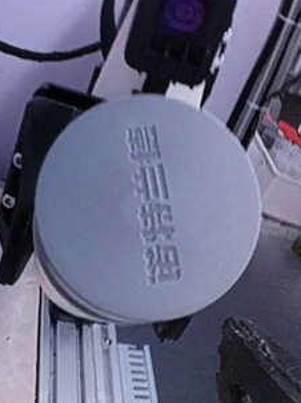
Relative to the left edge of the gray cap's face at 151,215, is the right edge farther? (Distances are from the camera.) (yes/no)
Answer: Yes.
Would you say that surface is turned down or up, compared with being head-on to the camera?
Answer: Up.
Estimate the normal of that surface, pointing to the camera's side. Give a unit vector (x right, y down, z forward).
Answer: x=0.22, y=-0.18, z=-0.96
